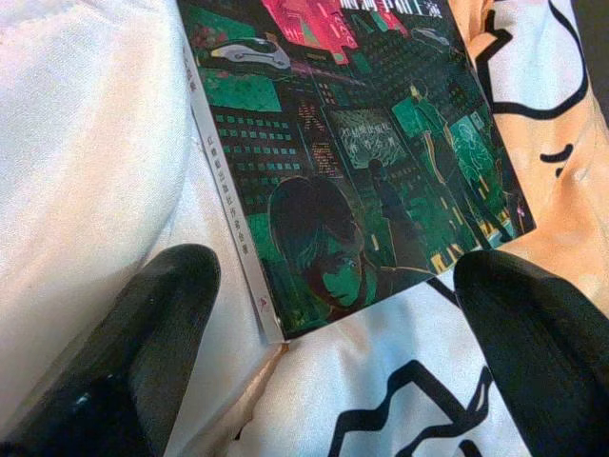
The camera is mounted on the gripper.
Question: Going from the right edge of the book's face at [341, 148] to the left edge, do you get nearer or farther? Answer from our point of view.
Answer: Nearer

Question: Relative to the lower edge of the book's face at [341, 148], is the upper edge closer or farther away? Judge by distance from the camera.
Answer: Farther away

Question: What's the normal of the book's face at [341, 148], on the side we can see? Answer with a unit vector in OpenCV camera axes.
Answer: (0.48, -0.24, -0.84)

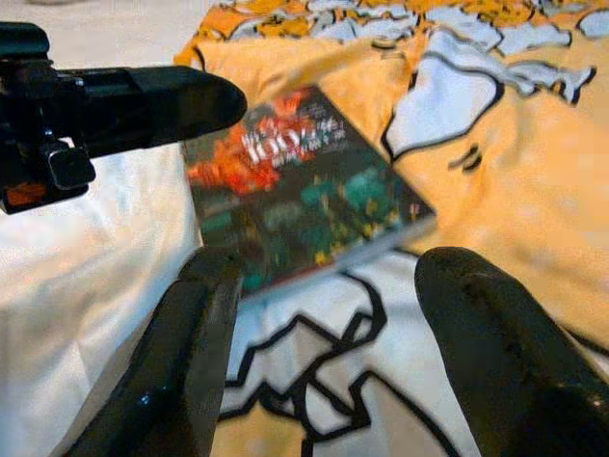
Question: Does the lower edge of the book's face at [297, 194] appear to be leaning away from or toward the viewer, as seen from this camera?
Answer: Toward the viewer

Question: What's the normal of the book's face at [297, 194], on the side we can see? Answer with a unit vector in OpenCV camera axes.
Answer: (-0.24, -0.65, -0.72)

